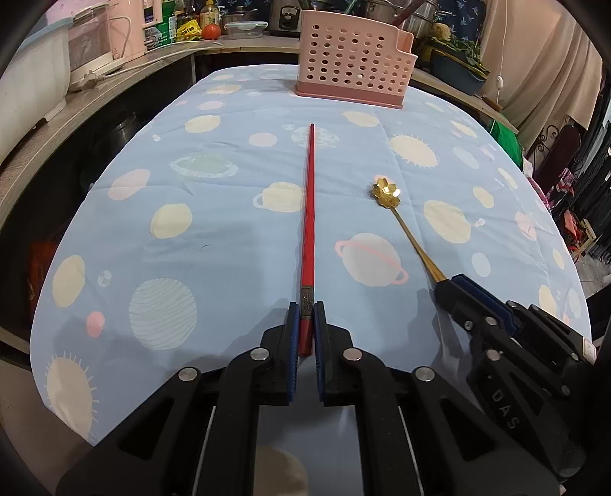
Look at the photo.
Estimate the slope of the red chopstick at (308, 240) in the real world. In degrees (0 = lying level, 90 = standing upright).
0 deg.

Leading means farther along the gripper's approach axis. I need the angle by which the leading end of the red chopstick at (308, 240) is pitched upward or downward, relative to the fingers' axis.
Upward by 41 deg.

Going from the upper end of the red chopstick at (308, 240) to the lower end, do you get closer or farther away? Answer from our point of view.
Closer.

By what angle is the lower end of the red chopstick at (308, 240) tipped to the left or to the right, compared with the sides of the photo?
To the left by 2 deg.

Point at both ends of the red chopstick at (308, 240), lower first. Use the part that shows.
(305, 356) and (312, 123)

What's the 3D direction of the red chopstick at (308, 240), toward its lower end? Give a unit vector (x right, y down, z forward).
(-0.03, 0.83, -0.56)

